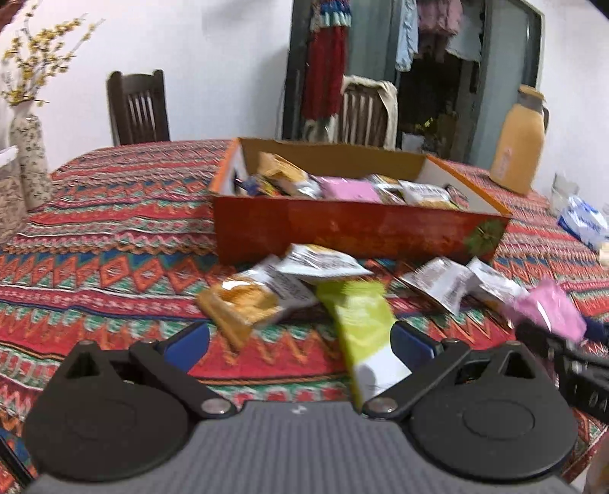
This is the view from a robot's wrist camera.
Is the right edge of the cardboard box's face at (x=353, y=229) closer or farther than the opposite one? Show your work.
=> Normal (right, down, forward): (0.11, 0.62, -0.77)
Result: farther
